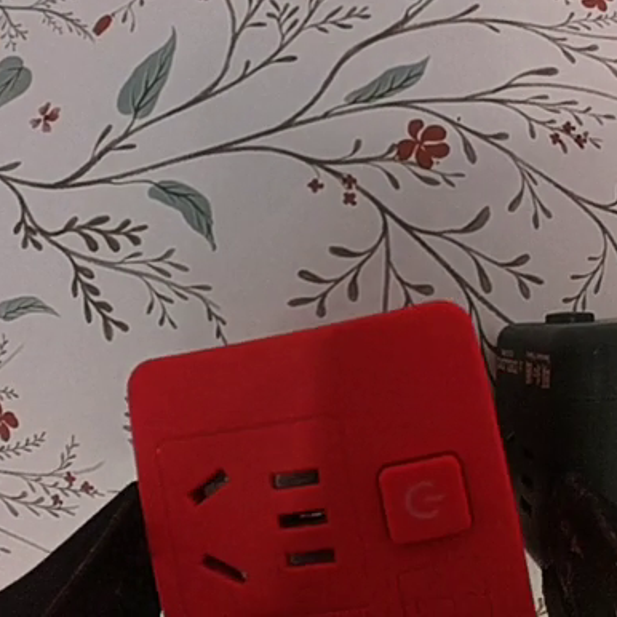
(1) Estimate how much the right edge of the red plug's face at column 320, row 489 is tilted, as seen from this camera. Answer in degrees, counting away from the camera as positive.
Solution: -8
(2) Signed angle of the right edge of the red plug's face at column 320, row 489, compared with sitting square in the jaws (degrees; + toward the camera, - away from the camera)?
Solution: 4
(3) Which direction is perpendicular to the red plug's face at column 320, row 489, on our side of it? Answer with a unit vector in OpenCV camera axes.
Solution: (-0.15, -0.11, -0.98)
